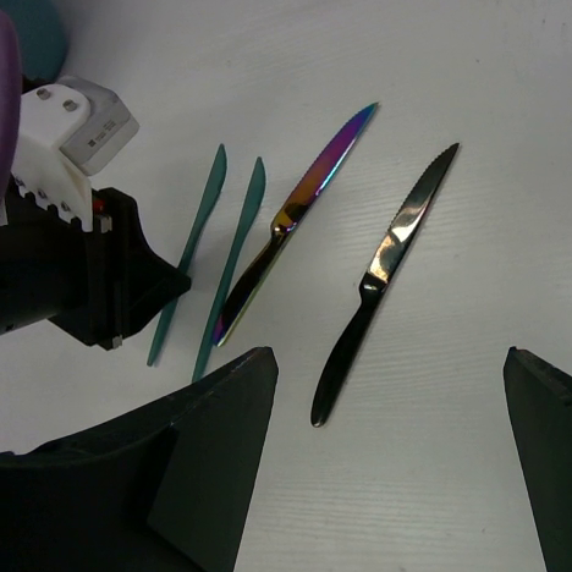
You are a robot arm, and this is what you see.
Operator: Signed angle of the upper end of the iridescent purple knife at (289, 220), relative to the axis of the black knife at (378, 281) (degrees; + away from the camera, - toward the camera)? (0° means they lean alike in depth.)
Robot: -5
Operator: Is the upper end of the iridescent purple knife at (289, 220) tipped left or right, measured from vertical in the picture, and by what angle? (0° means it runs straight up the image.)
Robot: right by 33 deg
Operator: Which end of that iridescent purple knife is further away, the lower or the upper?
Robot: lower
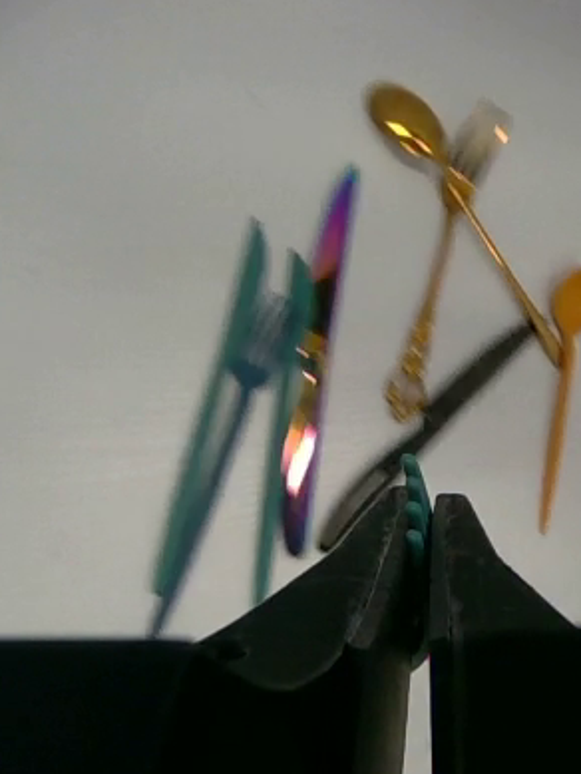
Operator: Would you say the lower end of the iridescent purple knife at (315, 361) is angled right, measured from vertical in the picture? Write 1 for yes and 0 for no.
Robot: 0
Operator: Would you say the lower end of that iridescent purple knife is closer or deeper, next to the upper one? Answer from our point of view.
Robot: closer
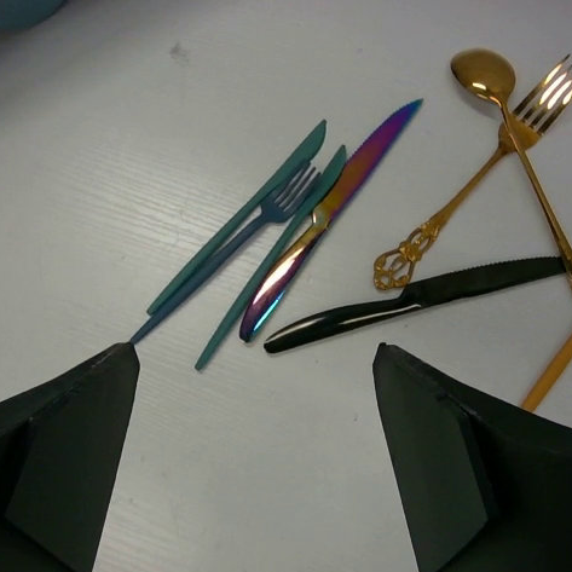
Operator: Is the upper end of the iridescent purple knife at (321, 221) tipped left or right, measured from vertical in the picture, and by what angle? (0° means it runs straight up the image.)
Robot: right by 36 deg
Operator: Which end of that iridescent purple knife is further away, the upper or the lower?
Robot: upper
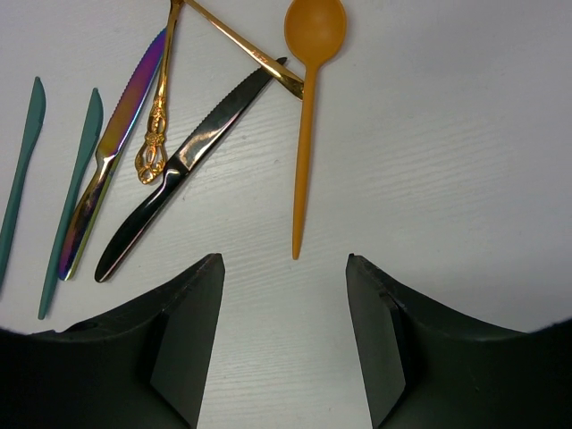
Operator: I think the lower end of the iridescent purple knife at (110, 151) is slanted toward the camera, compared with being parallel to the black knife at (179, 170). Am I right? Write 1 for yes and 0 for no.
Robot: 1
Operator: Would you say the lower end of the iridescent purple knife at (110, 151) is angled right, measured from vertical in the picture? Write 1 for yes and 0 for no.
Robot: 0
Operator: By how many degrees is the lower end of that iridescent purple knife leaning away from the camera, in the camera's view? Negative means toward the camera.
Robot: 8
